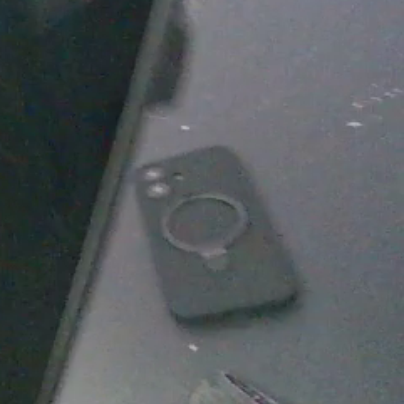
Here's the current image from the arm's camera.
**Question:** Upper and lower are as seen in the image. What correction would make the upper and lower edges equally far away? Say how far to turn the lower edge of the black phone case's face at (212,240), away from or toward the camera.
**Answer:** Turn it 40° away from the camera

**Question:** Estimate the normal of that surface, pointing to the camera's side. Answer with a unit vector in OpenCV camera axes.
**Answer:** (-0.15, -0.68, -0.72)

